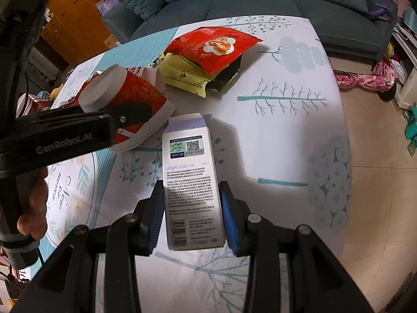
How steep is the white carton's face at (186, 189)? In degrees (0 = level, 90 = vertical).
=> 12°
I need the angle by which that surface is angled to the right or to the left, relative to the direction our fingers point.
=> to the left by 12°
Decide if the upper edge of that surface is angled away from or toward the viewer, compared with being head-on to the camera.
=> away from the viewer
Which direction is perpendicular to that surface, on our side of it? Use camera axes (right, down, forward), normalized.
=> [-0.06, -0.36, -0.93]
